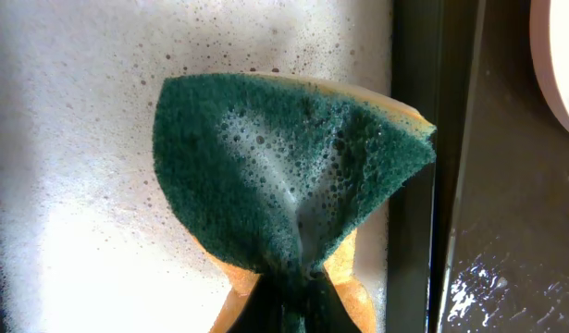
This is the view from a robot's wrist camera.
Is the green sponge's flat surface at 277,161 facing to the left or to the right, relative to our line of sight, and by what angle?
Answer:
8° left.
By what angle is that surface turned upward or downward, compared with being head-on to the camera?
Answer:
2° down.
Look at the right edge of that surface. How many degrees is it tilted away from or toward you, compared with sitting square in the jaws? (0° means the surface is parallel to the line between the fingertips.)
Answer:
4° toward.
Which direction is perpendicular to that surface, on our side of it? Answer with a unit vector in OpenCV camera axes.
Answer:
(-0.11, 0.05, -0.99)
